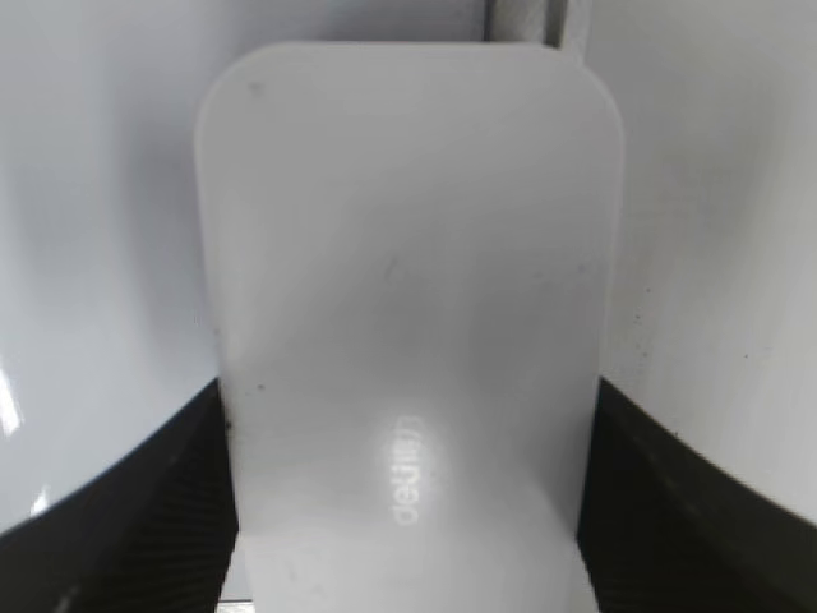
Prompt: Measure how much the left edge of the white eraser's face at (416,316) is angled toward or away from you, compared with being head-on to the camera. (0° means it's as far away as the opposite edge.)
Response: 1° toward me

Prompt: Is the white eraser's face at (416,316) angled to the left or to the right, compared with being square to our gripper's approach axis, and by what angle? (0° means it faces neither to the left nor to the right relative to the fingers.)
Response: 2° to the left

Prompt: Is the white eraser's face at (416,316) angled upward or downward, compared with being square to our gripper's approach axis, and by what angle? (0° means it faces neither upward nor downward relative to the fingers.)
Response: 3° upward

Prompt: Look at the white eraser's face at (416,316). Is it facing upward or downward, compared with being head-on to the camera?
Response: downward

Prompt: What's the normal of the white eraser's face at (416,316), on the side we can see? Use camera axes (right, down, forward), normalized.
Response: x=0.00, y=0.39, z=-0.92

